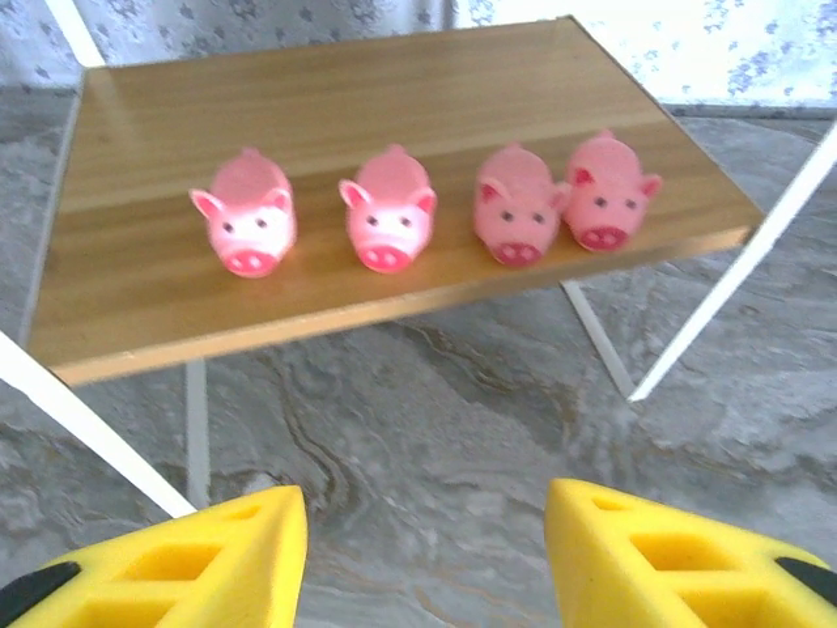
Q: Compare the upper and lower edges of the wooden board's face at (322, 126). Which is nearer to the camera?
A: lower
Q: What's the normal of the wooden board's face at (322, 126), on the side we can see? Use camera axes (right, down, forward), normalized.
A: (0.02, -0.60, -0.80)
